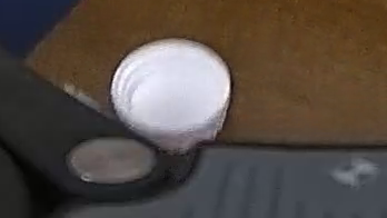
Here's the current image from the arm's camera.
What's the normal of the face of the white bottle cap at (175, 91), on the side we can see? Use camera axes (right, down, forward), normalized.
(-0.09, -0.55, -0.83)
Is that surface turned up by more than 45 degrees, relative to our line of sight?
no
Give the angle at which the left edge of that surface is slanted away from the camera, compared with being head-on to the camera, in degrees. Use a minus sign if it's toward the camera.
7
